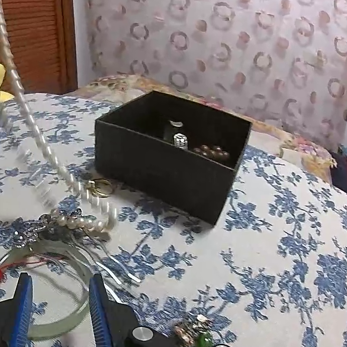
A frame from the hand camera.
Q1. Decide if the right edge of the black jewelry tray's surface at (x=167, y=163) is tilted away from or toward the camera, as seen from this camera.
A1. Toward

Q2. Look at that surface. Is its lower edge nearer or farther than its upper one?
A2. Farther

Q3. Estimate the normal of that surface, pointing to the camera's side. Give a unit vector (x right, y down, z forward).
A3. x=-0.37, y=0.46, z=-0.81

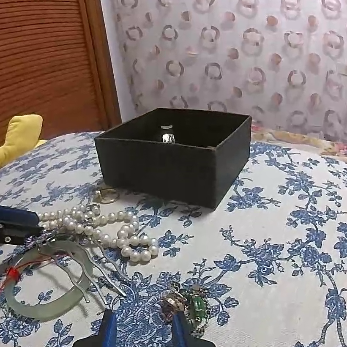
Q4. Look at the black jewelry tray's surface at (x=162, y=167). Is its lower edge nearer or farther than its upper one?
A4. Farther

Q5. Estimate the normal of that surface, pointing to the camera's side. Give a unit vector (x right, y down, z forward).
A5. x=-0.46, y=0.44, z=-0.77

